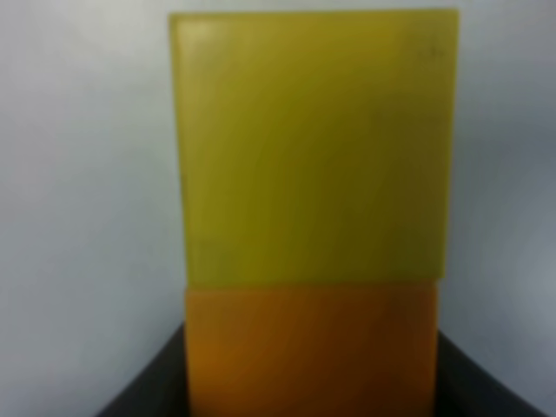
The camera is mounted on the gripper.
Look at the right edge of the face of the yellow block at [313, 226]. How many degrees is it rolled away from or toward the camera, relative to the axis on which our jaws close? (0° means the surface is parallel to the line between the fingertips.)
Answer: 0°.
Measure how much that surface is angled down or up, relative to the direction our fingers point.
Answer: Up by 7°.
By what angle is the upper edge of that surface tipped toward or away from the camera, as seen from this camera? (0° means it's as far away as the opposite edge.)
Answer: Toward by 17°.
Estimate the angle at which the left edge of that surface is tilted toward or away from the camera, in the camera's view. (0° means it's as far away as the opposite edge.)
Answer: Toward by 5°.
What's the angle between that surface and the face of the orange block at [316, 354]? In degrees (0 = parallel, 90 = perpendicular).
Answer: 2°.
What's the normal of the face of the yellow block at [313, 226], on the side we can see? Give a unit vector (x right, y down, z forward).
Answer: [0.02, 0.26, -0.96]
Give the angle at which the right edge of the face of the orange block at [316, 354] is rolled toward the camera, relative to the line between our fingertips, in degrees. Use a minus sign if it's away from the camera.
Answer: 1
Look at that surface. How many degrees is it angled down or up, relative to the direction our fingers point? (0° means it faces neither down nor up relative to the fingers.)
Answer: Up by 9°.
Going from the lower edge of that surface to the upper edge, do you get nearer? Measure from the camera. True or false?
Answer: True.
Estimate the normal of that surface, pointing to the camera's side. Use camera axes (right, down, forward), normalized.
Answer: [0.01, 0.23, -0.97]
